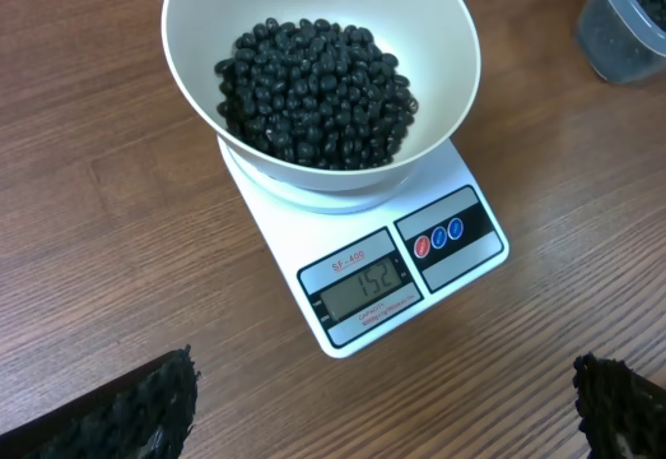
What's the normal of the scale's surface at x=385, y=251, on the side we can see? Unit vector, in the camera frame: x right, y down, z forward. (0.12, -0.20, -0.97)
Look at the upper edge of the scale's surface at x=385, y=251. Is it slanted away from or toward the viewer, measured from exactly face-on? Away from the viewer.
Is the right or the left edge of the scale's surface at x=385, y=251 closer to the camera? The left edge.
